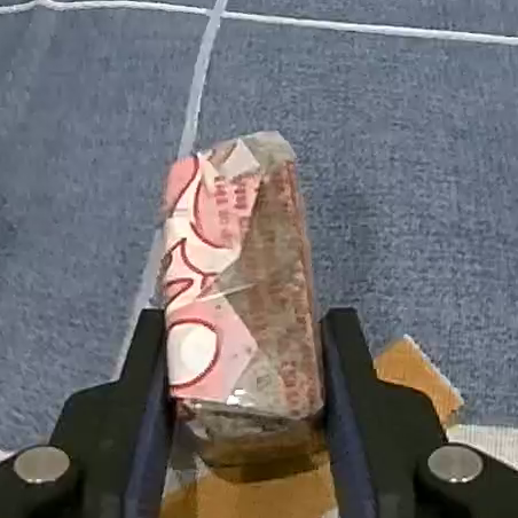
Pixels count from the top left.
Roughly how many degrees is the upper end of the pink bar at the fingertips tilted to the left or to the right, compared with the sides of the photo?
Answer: Left by 4 degrees.
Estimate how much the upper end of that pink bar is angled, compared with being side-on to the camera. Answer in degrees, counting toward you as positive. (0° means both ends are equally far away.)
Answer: -23
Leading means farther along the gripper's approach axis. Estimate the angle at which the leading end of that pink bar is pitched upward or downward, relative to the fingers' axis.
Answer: Up by 40 degrees.
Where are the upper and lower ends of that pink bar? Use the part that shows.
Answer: 229,133 and 253,466
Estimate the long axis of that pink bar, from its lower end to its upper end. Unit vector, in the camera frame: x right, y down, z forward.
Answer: (-0.08, -0.90, 0.43)
